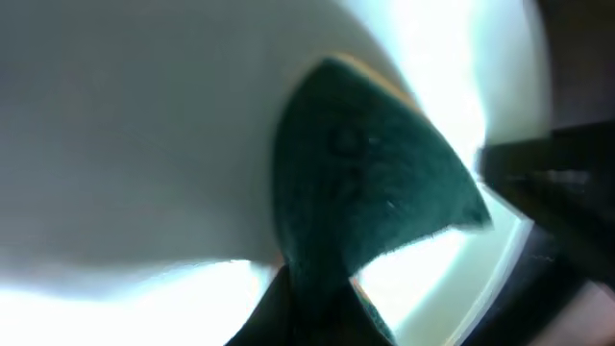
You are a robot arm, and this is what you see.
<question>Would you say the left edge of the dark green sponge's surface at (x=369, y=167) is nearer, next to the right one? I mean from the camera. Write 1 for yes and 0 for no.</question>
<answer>1</answer>
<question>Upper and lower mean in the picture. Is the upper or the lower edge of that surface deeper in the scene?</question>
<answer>The lower edge.</answer>
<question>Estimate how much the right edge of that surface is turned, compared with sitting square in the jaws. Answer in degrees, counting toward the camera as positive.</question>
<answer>-26</answer>
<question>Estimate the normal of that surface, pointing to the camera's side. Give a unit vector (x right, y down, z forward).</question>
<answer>[0.43, 0.14, -0.89]</answer>
